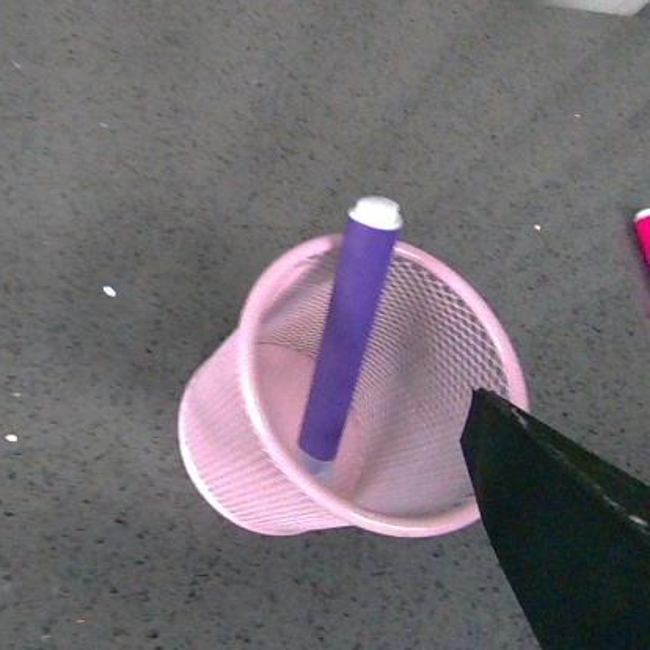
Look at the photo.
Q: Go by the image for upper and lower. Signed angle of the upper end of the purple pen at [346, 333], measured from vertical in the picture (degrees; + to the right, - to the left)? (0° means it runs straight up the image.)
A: 15
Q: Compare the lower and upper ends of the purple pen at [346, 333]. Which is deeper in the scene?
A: the lower end
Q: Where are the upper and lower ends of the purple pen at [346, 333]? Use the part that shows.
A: [382, 197] and [309, 469]
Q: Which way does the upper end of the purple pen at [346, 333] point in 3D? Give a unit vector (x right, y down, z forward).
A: (0.21, -0.84, -0.51)
